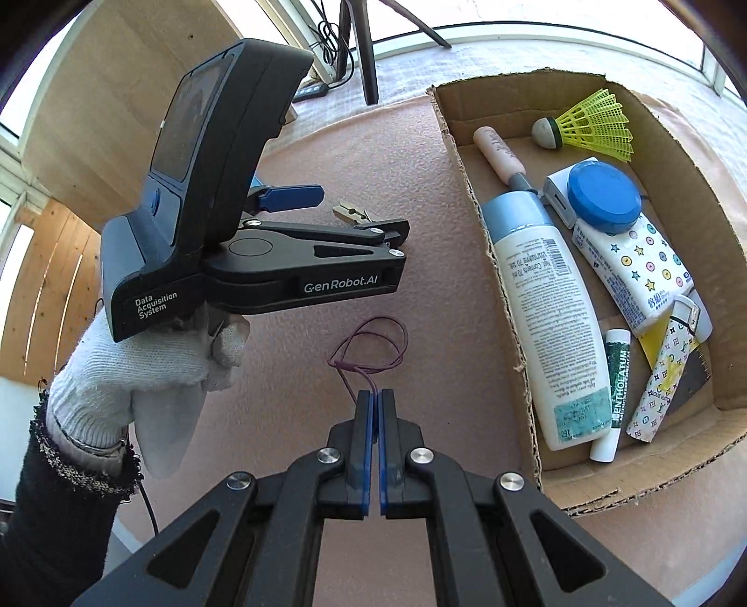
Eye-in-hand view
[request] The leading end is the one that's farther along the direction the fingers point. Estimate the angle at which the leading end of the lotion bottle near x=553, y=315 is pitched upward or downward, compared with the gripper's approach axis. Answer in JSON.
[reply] {"direction": "up", "degrees": 57}
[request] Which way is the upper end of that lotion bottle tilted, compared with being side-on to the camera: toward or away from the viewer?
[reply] away
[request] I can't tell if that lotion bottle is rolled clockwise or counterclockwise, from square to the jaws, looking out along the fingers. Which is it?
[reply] CCW
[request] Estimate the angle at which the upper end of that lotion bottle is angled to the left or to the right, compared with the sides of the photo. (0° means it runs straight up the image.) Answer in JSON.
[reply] {"direction": "left", "degrees": 16}
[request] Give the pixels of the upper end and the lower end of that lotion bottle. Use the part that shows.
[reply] x=505, y=193 and x=578, y=445
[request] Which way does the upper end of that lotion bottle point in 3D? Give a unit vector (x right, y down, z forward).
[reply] [-0.13, -0.92, 0.37]
